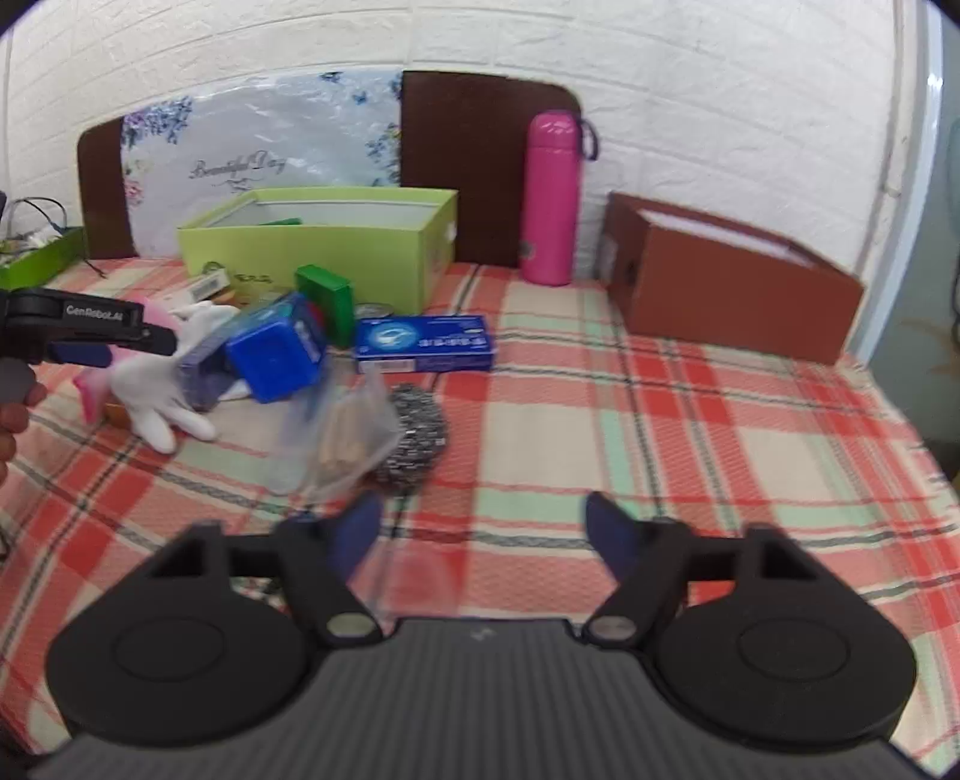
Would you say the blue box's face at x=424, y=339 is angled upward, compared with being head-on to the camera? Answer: Yes
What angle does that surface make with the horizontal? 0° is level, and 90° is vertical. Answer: 4°
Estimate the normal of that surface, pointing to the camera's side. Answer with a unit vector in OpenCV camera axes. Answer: [0.08, -0.75, -0.65]
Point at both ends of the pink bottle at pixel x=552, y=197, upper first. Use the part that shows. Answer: x=555, y=110 and x=547, y=285
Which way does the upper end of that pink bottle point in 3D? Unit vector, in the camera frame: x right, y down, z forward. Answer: [0.01, -0.86, -0.51]
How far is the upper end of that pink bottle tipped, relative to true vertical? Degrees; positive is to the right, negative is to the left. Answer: -5
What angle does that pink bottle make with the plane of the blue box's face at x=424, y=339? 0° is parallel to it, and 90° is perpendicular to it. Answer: 79°
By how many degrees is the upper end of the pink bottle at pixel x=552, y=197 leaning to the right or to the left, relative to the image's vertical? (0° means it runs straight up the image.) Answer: Right by 3°
